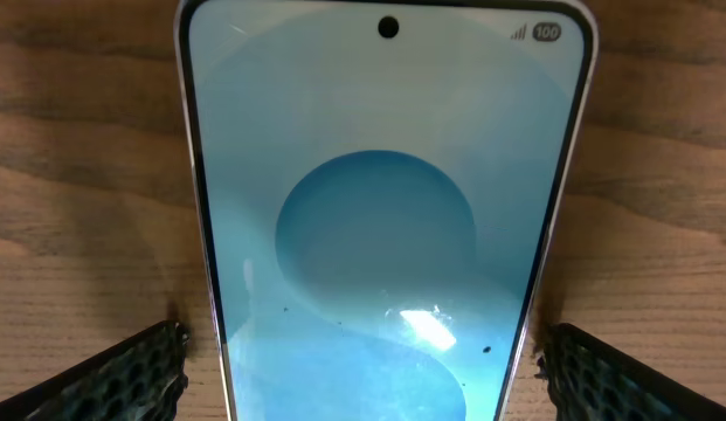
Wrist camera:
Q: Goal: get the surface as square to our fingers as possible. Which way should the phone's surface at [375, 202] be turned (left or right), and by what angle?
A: turn it 1° left
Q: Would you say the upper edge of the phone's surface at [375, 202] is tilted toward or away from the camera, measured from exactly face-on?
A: toward
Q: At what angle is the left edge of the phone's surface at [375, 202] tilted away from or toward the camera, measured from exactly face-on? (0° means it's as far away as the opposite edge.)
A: 3° toward
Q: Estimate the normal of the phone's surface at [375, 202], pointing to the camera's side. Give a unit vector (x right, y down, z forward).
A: [0.02, 0.38, -0.92]
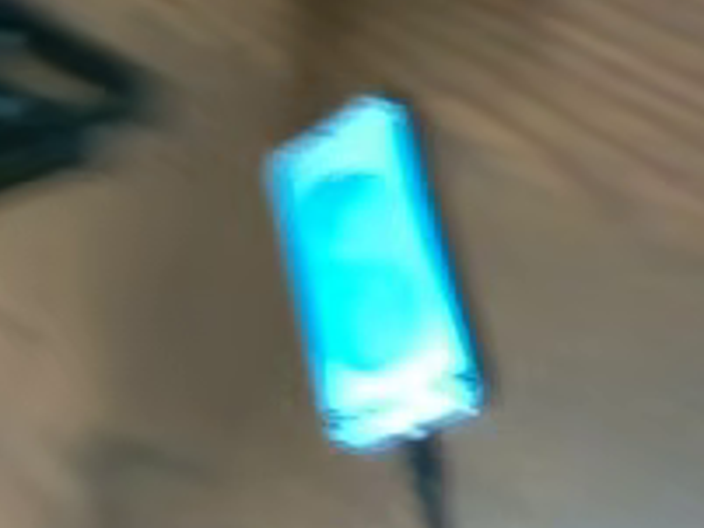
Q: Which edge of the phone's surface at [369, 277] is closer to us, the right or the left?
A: right
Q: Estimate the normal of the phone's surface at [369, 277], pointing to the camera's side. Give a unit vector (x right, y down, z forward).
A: [-0.56, -0.21, -0.80]
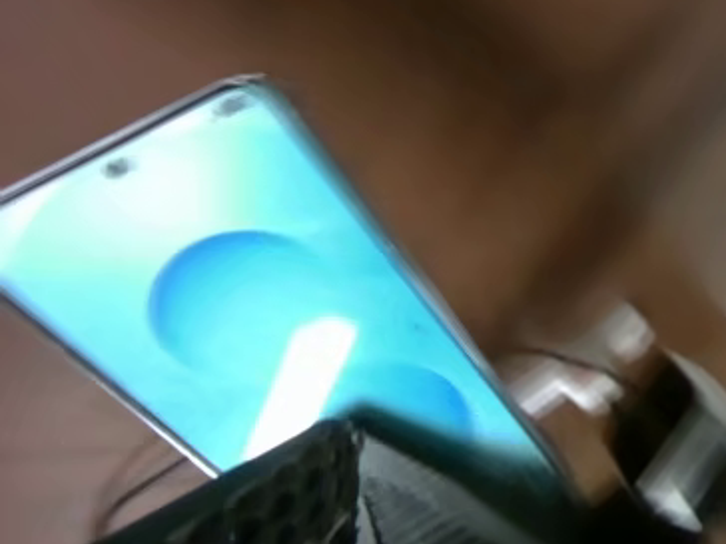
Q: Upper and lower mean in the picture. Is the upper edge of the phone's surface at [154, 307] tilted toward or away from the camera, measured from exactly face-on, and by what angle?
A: 26° toward
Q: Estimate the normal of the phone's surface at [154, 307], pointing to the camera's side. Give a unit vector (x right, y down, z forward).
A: [0.05, 0.39, -0.92]
